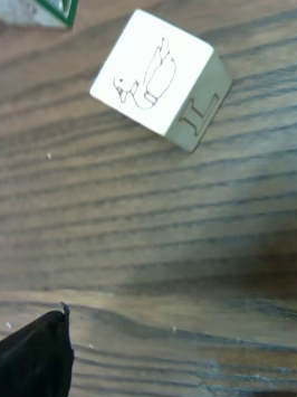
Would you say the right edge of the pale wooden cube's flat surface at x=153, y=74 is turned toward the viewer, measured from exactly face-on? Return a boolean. true
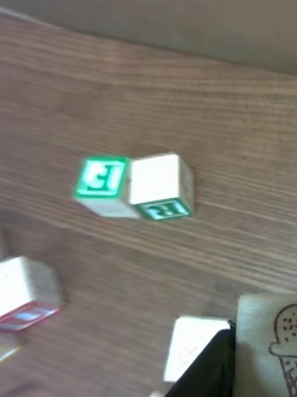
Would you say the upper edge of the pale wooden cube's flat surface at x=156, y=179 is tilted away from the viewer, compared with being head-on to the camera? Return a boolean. true
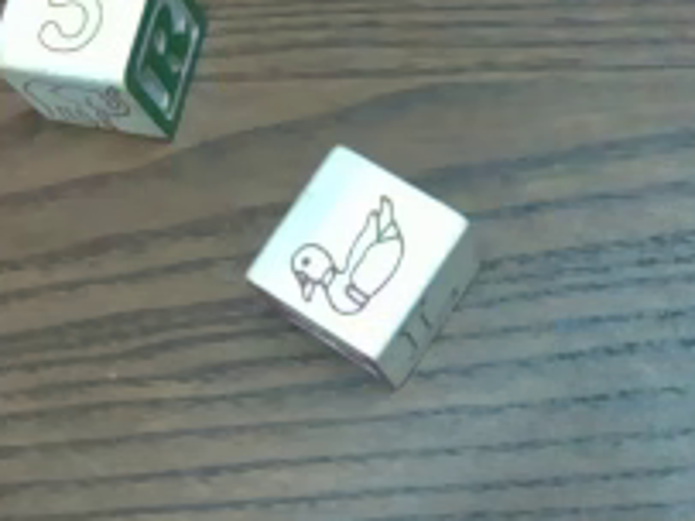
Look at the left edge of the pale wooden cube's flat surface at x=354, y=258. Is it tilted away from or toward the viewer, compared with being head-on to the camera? away from the viewer
